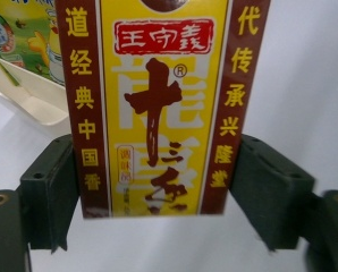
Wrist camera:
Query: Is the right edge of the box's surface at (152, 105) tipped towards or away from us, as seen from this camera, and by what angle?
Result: away by 6 degrees
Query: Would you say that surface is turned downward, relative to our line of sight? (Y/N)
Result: Y
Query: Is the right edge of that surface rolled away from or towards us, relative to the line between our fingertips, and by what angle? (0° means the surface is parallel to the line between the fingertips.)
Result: 0 degrees
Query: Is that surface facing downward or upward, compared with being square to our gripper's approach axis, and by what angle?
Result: down by 7 degrees
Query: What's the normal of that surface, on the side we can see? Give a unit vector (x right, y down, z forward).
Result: x=0.15, y=0.43, z=-0.89
